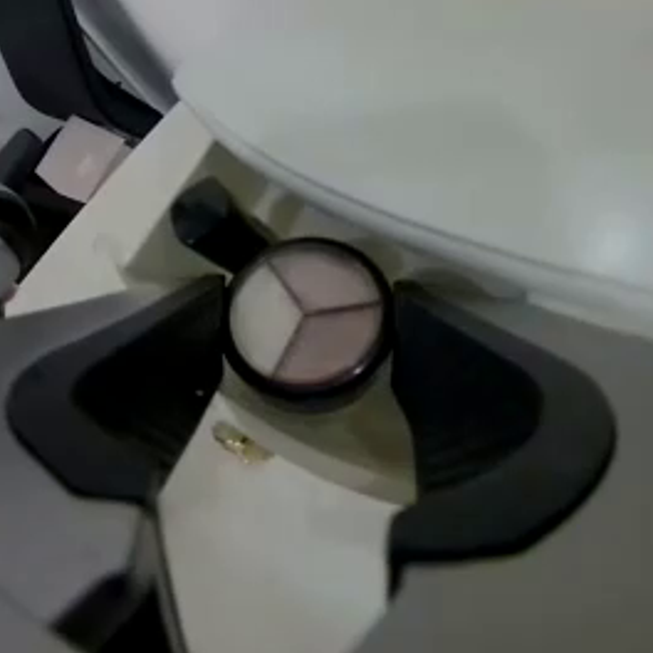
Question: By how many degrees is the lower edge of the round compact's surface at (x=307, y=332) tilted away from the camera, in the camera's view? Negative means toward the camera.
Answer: -7

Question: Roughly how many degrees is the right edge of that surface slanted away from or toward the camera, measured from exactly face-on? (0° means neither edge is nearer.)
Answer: 0 degrees

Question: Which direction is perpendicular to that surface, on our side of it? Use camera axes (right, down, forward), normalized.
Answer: x=0.05, y=-0.15, z=-0.99

